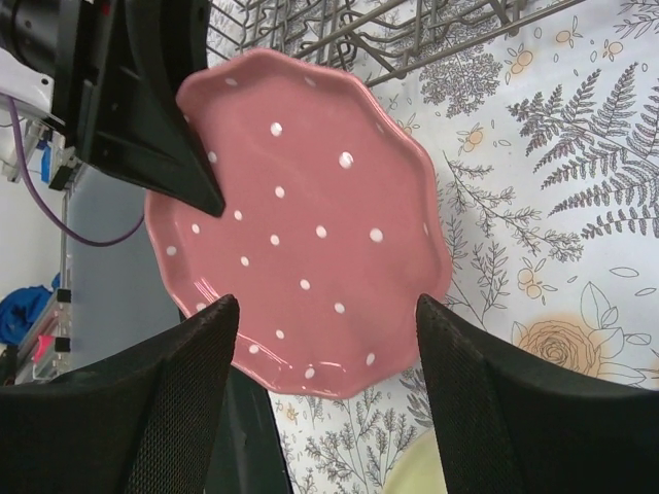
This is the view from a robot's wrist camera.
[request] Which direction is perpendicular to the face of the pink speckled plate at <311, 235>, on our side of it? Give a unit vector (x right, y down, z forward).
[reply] (-0.46, 0.28, -0.84)
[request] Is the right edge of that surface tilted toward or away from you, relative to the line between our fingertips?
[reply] toward
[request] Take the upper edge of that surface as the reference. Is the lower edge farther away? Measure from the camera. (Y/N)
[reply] Y
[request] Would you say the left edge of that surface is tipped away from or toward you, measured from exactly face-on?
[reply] away
